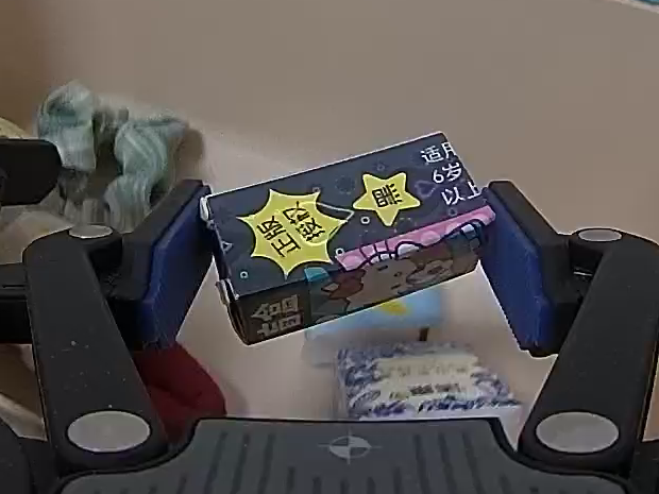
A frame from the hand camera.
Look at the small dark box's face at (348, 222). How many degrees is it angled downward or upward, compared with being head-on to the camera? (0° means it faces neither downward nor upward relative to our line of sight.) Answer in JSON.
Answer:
{"direction": "up", "degrees": 32}
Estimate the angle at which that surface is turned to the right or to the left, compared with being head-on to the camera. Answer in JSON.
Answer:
{"direction": "none", "degrees": 0}
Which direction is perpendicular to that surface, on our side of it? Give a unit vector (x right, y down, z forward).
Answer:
(-0.02, -0.51, -0.86)
